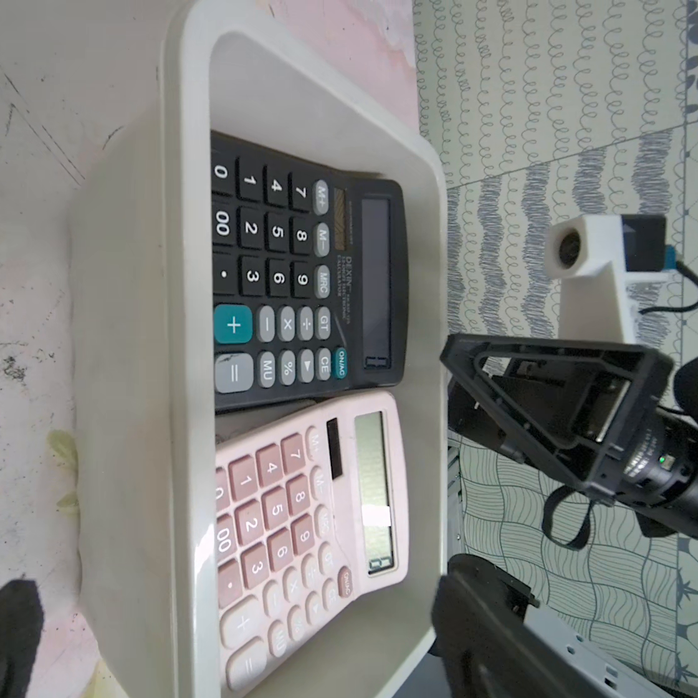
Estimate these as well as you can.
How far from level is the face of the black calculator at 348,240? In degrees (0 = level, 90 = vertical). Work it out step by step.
Normal (right, down, forward): x=0.79, y=0.01, z=-0.61
Up: x=0.86, y=0.00, z=-0.52
Result: 7 deg

